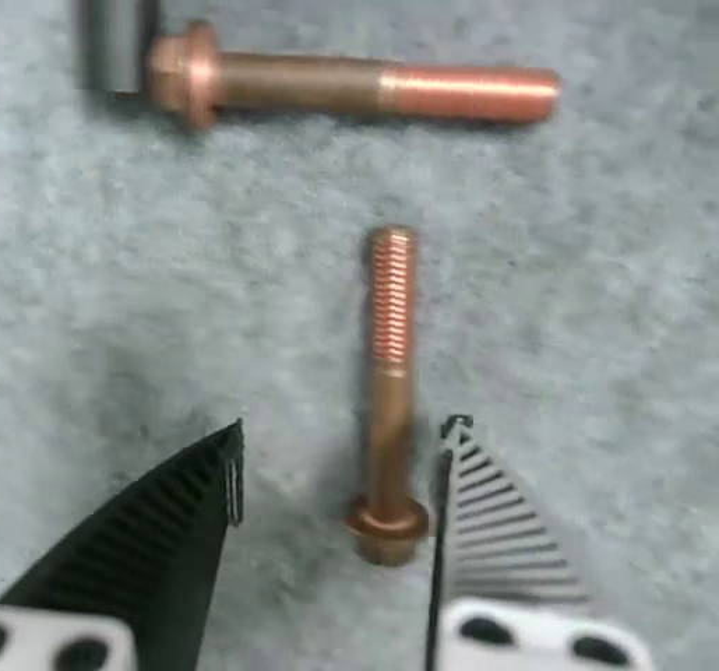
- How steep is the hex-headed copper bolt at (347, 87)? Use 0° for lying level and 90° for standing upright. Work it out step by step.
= Ends: left (149, 74); right (556, 101)
Axis, right to left (right, down, forward): x=-0.99, y=-0.15, z=0.07
Up: x=-0.22, y=0.34, z=-0.92
Result: 5 deg
